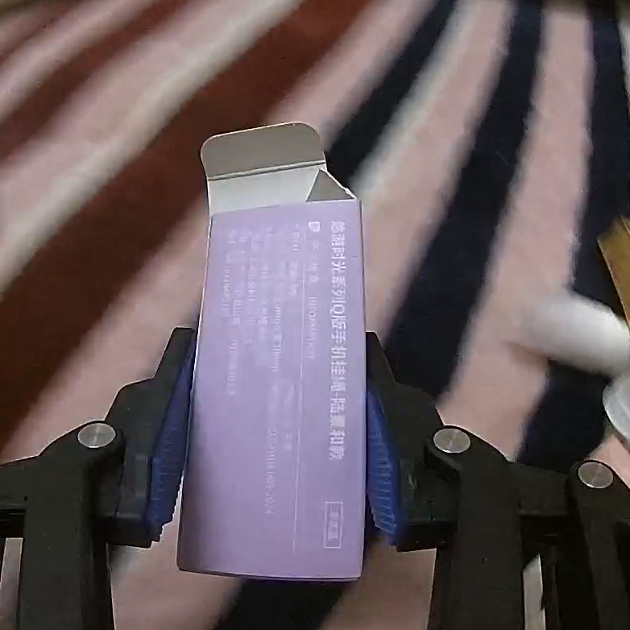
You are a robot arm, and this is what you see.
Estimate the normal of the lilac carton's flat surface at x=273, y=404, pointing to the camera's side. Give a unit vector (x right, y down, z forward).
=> [-0.09, -0.39, -0.92]
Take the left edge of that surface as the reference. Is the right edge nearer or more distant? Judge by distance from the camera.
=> nearer
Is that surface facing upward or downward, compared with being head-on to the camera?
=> up
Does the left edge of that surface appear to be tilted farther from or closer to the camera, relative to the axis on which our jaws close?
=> farther
